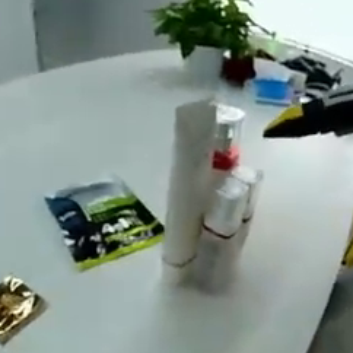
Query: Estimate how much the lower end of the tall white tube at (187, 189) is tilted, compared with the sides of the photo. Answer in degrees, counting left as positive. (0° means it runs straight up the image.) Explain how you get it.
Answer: Ends: lower (174, 280); upper (197, 99)
Result: 7
